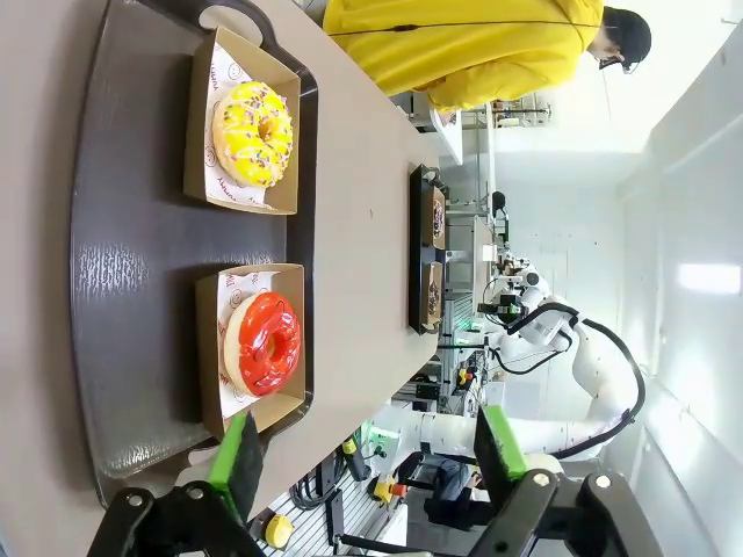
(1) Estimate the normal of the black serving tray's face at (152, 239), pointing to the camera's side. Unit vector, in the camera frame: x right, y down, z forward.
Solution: [0.93, 0.01, -0.37]
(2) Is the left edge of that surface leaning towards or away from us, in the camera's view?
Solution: towards us
